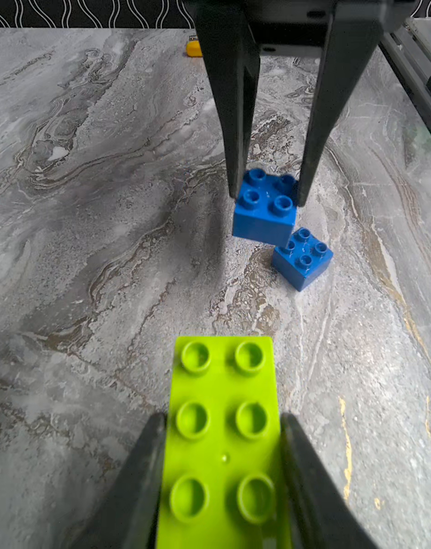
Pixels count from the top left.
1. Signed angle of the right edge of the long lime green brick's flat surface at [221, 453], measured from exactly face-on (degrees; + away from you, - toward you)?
-1
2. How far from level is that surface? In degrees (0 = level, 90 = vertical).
2 degrees.
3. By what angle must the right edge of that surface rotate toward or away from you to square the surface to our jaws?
0 degrees.
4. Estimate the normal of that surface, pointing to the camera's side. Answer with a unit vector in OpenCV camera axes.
x=-0.03, y=-0.57, z=-0.82
